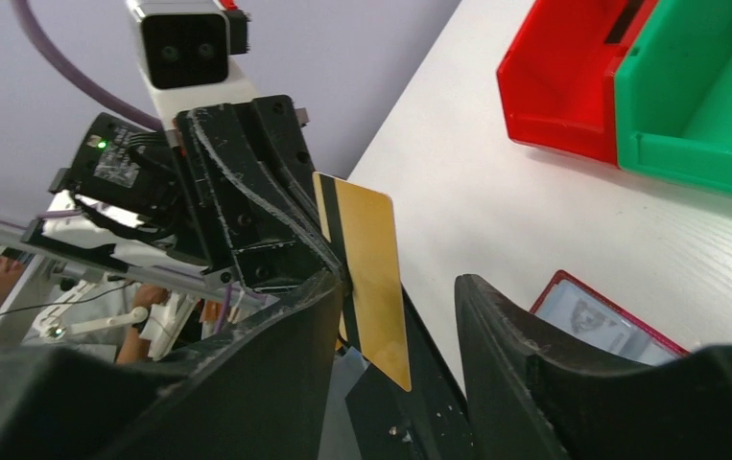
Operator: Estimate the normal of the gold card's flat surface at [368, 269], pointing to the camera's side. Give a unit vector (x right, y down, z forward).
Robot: [-0.79, 0.30, -0.53]
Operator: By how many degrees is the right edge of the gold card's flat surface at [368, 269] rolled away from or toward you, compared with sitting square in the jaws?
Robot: toward by 48°
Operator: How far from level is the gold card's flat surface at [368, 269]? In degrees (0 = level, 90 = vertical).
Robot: 39°
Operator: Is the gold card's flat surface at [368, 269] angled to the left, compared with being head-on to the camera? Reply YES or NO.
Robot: YES
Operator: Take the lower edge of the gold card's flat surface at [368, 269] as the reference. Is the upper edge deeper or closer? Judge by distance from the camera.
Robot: closer
